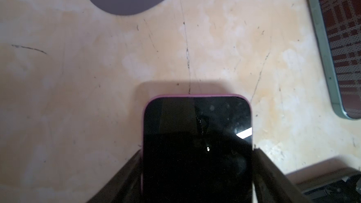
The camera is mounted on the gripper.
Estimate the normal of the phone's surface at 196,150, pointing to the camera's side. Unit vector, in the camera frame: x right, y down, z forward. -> x=-0.06, y=0.05, z=-1.00
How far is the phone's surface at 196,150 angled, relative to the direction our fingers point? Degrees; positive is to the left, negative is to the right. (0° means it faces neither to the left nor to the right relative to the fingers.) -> -4
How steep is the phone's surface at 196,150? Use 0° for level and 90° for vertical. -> 2°
